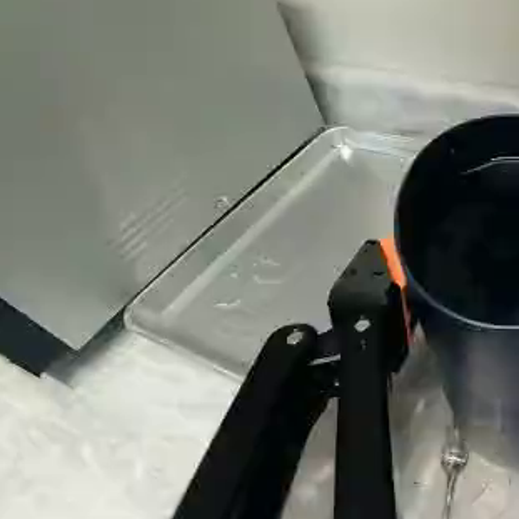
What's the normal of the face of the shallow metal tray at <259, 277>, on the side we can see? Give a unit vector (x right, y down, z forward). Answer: x=-0.38, y=-0.65, z=-0.66
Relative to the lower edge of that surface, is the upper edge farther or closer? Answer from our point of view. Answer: farther
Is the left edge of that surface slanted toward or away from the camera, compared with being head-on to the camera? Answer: away from the camera
